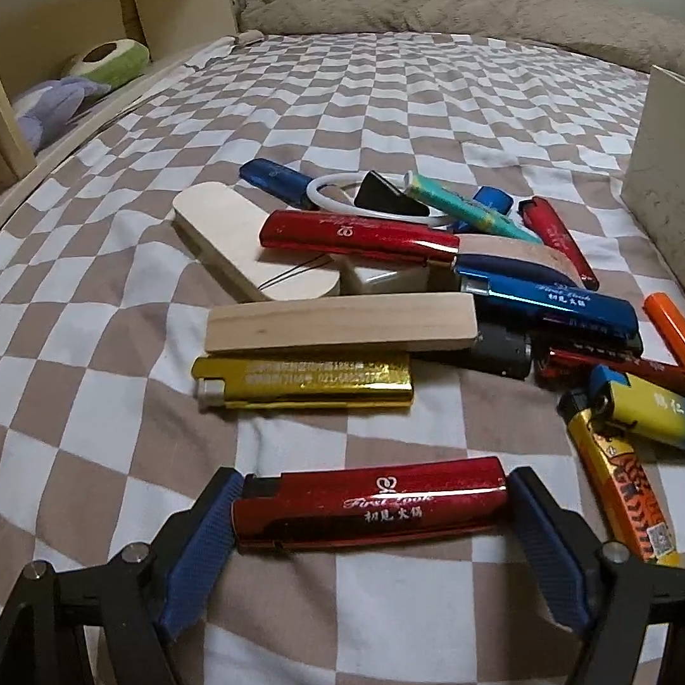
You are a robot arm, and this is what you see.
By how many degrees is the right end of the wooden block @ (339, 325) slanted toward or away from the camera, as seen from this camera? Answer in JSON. {"direction": "toward", "degrees": 7}
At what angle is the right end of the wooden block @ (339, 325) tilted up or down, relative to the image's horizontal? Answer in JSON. {"direction": "up", "degrees": 2}
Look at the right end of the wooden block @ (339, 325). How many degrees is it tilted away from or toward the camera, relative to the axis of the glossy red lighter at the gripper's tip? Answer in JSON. {"direction": "toward", "degrees": 7}
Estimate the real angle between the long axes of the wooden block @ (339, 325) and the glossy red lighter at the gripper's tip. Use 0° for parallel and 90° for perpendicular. 8 degrees
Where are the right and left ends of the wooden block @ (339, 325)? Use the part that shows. (477, 322) and (203, 332)
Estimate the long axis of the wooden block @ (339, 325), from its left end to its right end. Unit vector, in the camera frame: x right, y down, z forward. [0.99, -0.03, -0.11]
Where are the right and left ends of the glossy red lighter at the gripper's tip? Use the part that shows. (508, 487) and (231, 520)
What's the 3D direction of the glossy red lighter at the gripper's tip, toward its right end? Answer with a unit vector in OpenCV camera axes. [1.00, -0.10, 0.01]
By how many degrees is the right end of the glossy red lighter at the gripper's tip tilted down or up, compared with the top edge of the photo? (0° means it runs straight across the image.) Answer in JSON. {"direction": "up", "degrees": 7}
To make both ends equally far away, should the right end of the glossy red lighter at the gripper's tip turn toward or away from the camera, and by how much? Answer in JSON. {"turn": "toward", "degrees": 2}
